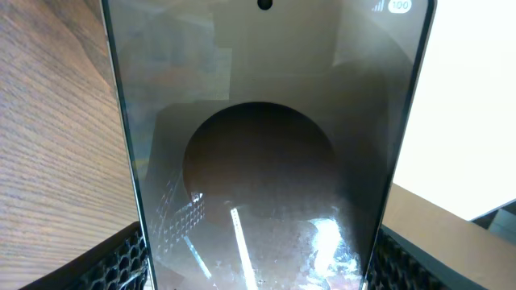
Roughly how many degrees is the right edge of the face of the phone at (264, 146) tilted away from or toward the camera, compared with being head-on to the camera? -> 0 degrees
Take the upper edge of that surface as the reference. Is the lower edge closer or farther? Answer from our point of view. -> farther
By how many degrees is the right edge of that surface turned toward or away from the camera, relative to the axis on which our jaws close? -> toward the camera by 1 degree
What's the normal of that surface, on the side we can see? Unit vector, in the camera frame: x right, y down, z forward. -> x=-0.03, y=0.35, z=-0.94
